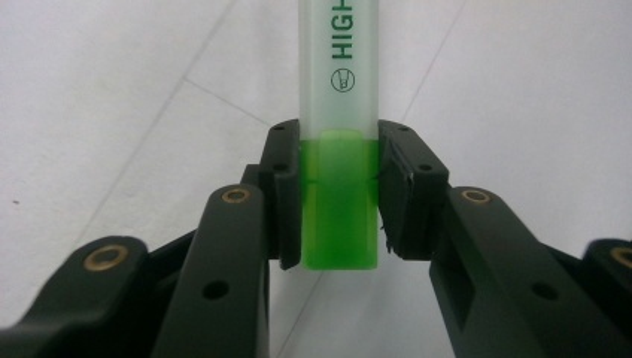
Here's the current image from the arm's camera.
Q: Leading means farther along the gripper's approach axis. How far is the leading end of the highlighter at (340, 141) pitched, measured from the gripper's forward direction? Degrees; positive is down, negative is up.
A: -72
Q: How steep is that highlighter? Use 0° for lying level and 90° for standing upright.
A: 7°
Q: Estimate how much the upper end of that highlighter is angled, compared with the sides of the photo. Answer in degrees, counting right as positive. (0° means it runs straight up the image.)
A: 0
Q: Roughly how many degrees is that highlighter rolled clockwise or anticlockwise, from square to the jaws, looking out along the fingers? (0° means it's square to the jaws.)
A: Clockwise by 1°
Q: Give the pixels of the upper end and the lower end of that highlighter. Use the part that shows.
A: (341, 0) and (339, 270)
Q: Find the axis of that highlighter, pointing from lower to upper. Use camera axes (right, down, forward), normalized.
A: x=0.01, y=-1.00, z=0.00
